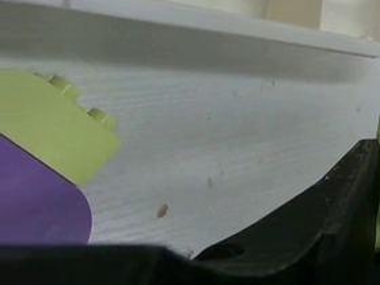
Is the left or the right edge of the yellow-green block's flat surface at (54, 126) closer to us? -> the left edge
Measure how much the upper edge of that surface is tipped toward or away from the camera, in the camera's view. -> toward the camera by 7°
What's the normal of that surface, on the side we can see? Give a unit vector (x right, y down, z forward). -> [0.53, 0.14, -0.84]
